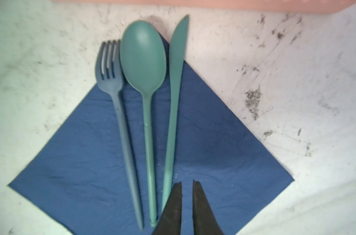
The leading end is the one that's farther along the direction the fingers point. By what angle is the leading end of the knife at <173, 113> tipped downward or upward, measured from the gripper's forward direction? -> 68° upward
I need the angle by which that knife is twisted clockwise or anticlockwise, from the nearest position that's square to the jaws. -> 5° clockwise
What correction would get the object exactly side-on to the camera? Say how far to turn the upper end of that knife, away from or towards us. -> turn it 6° away from us
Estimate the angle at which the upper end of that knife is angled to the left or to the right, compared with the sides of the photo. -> 4° to the right
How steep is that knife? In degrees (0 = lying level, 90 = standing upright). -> 0°
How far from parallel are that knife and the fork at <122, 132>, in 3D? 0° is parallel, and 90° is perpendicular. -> 14°
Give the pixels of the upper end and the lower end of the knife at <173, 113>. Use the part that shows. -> <180, 14> and <166, 212>
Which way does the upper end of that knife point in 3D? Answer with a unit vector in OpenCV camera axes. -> (0.08, -0.99, -0.10)
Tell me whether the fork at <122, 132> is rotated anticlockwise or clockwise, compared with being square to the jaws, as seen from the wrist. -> anticlockwise
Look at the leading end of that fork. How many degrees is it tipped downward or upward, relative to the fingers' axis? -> 72° upward
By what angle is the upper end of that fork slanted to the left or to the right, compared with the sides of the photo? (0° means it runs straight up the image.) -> 12° to the left
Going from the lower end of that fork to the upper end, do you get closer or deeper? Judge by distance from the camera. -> closer
